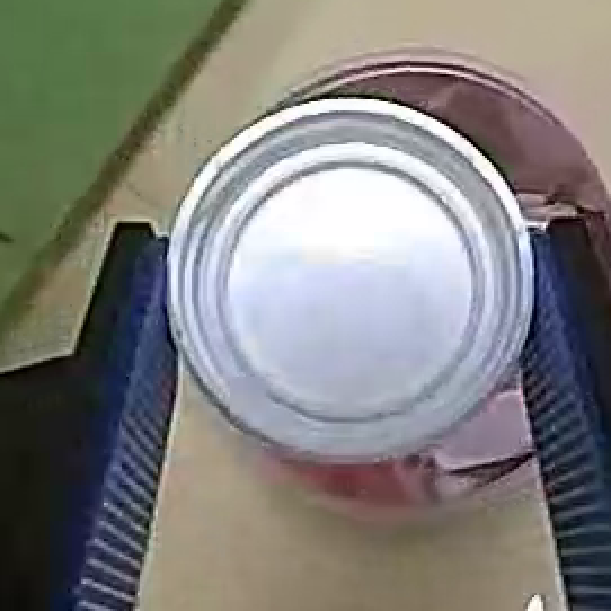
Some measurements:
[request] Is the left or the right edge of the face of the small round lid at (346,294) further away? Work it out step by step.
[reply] Normal (right, down, forward): x=-0.21, y=0.08, z=-0.97
Result: the left edge
